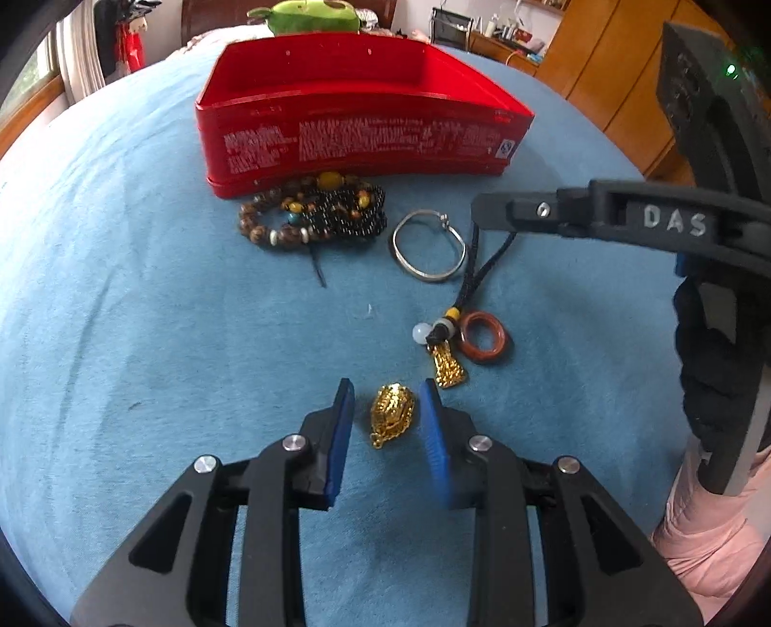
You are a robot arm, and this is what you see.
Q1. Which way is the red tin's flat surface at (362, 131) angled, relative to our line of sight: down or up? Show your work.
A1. Normal (right, down, forward): x=0.34, y=0.86, z=-0.39
Result: Down

